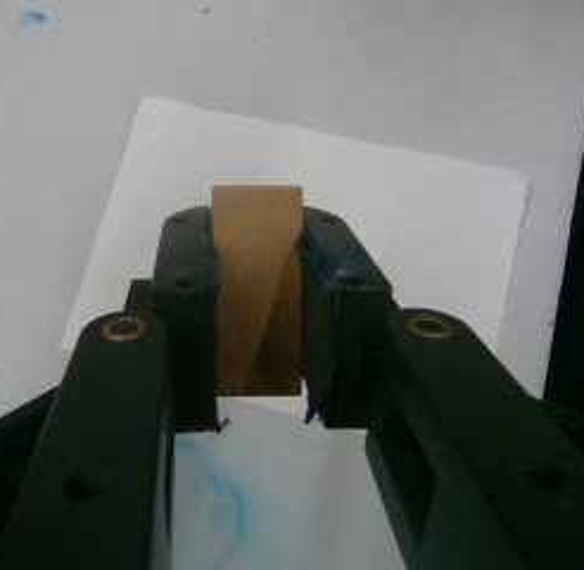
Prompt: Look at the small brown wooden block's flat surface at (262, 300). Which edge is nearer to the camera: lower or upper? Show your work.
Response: Normal (right, down, forward): (0.15, 0.19, -0.97)
Result: the upper edge

